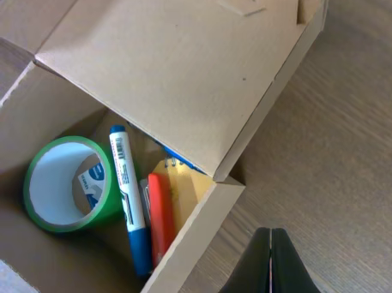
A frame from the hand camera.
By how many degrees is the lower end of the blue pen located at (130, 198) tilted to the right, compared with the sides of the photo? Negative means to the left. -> 12
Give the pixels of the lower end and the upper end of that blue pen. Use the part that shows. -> (146, 274) and (116, 125)
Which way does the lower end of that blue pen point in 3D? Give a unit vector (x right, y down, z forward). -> (0.23, 0.95, -0.20)
